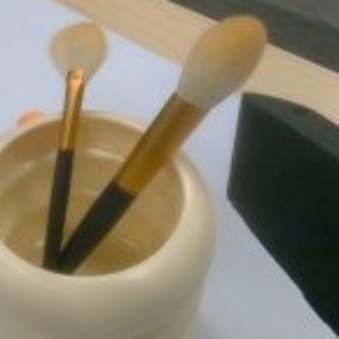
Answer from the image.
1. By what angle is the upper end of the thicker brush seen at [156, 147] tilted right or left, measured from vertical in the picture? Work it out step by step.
Ends: upper [255, 18]; lower [61, 271]
Result: 37 deg right
